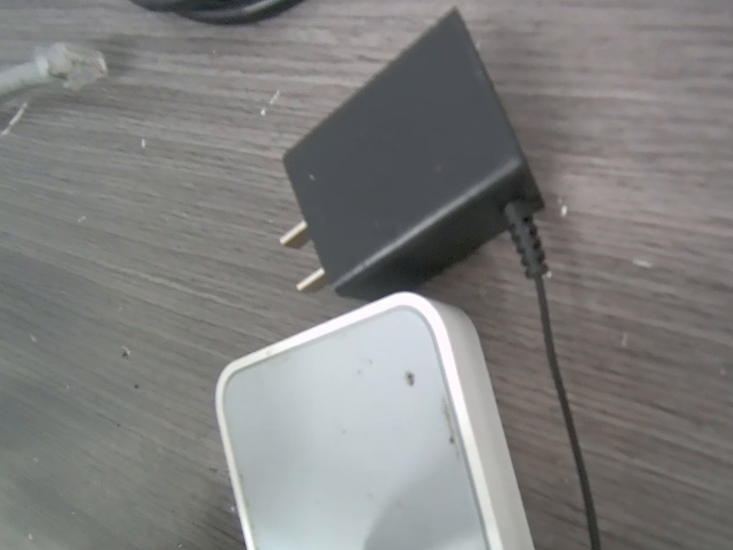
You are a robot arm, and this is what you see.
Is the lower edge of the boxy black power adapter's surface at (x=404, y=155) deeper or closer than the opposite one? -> Closer.
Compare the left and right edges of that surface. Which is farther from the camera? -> Left.
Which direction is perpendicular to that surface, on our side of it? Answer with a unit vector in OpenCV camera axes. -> [-0.53, -0.15, -0.83]
